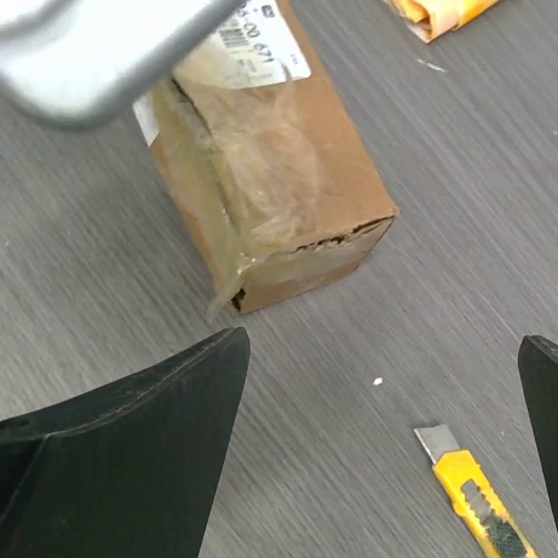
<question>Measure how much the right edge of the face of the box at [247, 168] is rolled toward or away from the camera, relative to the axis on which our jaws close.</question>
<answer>Away by 21 degrees</answer>
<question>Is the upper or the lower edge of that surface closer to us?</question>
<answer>Lower</answer>
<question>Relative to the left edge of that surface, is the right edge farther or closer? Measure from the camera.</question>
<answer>Farther</answer>
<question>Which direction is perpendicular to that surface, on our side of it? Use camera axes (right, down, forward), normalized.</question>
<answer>(0.16, -0.36, -0.92)</answer>
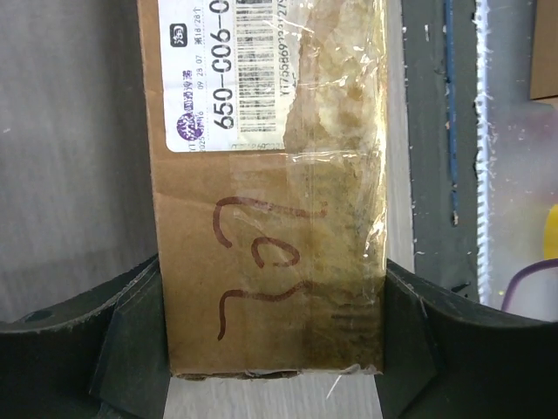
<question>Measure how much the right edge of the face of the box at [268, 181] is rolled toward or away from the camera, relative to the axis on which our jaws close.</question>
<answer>0 degrees</answer>
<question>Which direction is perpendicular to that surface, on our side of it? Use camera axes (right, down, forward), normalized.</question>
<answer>(0.02, 0.09, -1.00)</answer>
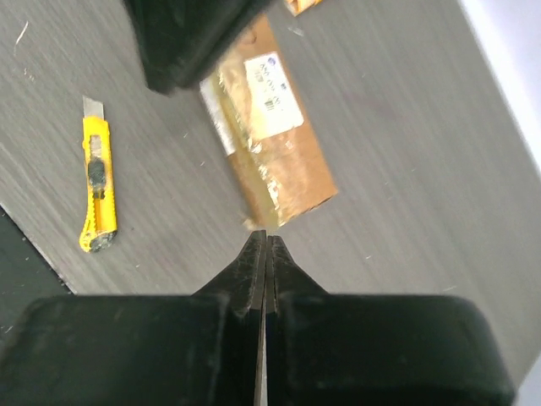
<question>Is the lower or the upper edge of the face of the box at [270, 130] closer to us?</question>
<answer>Lower</answer>
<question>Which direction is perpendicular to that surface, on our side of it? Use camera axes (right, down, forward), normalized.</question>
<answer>(0.41, -0.08, -0.91)</answer>
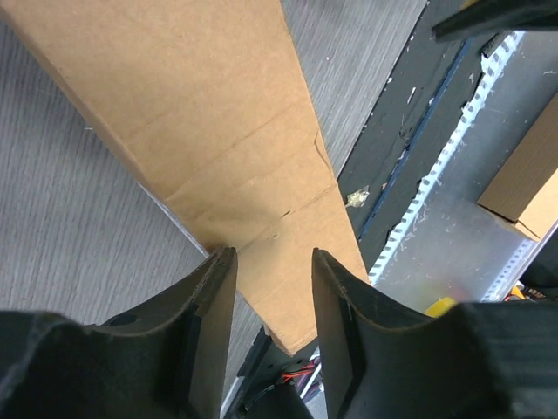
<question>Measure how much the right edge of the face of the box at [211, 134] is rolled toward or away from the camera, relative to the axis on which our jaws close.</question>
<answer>Away by 30 degrees</answer>
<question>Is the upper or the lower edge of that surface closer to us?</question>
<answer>Upper</answer>
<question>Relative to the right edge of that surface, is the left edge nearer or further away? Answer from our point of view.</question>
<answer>Nearer</answer>
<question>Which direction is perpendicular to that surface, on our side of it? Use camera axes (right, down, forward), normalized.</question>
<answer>(0.51, 0.45, -0.73)</answer>
